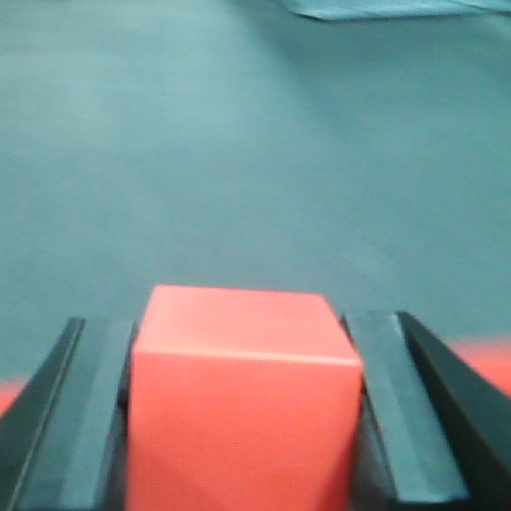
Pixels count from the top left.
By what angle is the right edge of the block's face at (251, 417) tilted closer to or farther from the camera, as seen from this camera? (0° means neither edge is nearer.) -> 0°
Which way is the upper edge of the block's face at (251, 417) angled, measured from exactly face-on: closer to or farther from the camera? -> closer to the camera
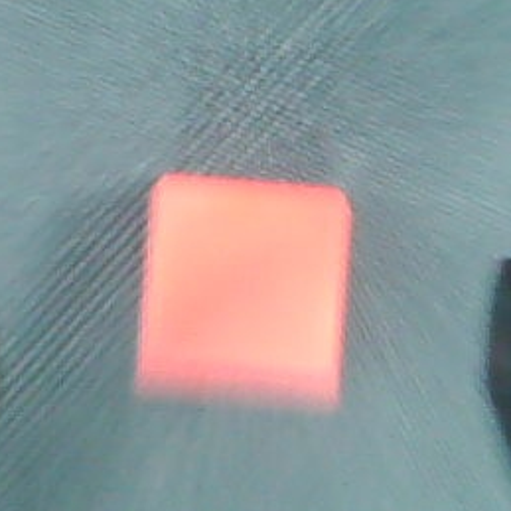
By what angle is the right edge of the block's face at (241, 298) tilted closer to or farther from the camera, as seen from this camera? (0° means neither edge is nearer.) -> 0°
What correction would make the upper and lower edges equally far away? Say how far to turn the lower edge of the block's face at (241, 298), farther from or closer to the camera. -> turn it 5° closer to the camera
